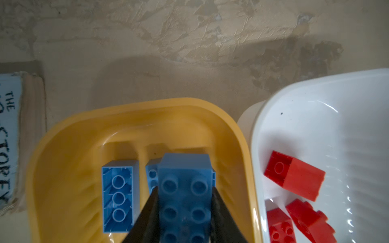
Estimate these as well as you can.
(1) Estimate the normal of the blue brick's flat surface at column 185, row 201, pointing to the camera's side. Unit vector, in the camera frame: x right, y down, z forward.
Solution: (0.04, 0.04, -1.00)
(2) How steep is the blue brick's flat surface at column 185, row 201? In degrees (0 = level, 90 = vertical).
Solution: 4 degrees
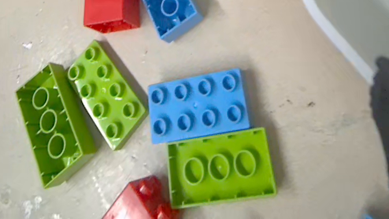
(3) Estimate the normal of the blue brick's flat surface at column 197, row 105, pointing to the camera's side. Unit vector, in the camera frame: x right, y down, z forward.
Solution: (-0.28, -0.06, -0.96)
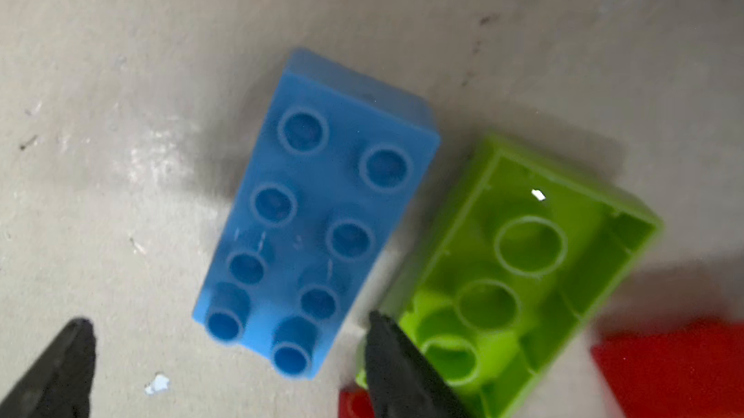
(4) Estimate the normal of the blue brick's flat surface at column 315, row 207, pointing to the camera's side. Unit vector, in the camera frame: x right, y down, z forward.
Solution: (0.01, 0.49, -0.87)
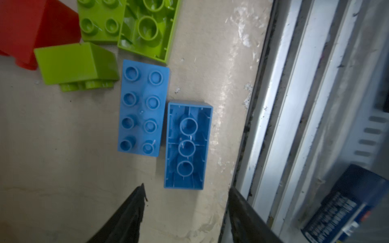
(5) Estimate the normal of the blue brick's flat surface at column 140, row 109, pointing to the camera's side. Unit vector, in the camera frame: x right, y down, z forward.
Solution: (0.10, 0.23, -0.97)
